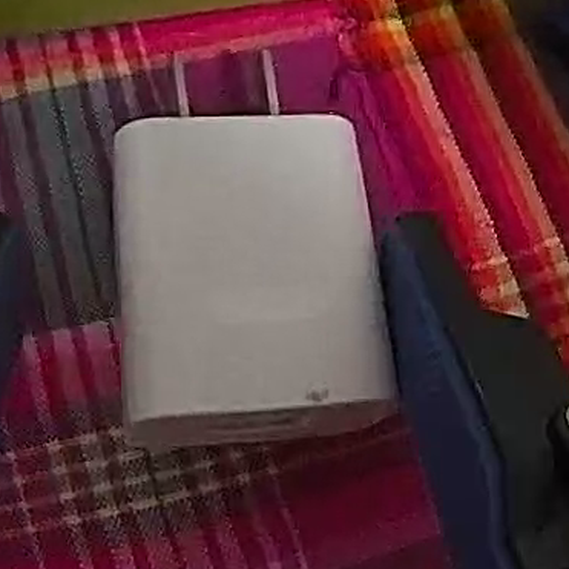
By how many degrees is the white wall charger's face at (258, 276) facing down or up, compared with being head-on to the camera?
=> up by 17 degrees
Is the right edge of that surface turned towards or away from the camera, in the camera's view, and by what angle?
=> away from the camera by 7 degrees
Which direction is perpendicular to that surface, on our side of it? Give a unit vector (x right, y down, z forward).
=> [0.14, -0.29, -0.95]
